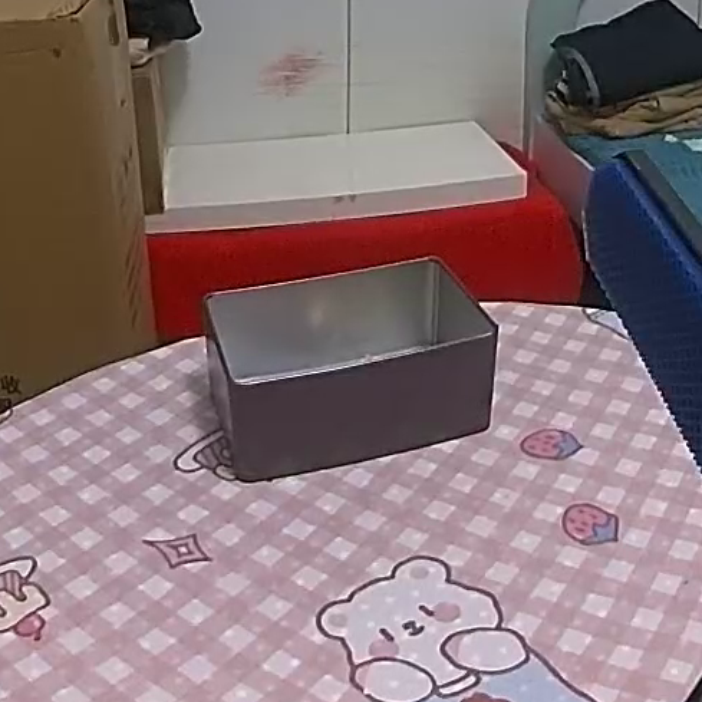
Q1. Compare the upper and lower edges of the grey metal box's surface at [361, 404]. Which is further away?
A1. Lower

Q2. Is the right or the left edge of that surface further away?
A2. Right

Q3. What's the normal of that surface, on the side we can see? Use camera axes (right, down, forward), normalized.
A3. (0.30, 0.53, -0.80)

